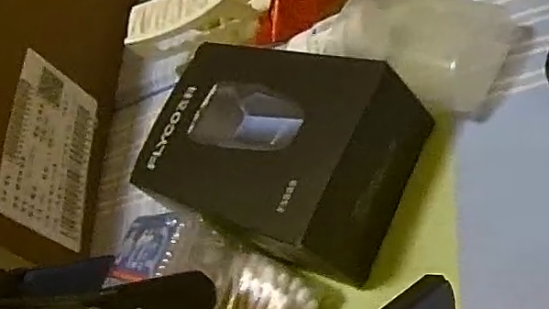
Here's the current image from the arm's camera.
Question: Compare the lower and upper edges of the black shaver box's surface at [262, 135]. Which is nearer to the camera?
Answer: the lower edge

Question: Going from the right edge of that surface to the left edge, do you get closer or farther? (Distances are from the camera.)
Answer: farther

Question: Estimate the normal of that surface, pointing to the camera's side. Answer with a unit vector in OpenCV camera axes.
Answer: [-0.59, -0.47, -0.66]

